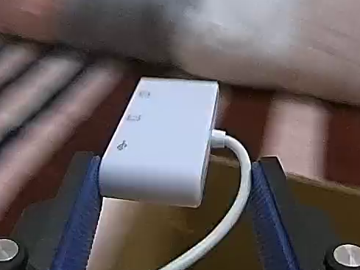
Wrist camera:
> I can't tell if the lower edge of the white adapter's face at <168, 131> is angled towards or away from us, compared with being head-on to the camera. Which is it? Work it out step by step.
Normal (right, down, forward): (0.02, -0.79, -0.61)
Result: towards
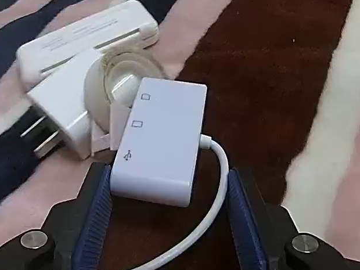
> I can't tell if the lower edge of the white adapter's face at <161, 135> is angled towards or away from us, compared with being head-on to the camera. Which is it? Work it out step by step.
Normal (right, down, forward): (0.16, -0.66, -0.73)
Result: towards
